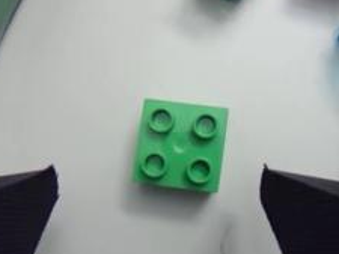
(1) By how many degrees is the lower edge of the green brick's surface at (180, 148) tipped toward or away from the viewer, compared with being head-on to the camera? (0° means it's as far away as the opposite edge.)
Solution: 2° toward
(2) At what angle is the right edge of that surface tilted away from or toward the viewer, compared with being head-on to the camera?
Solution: 0°
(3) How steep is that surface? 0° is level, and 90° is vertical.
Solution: 2°
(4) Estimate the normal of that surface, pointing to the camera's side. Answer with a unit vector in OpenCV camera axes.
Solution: (-0.03, -0.09, -1.00)
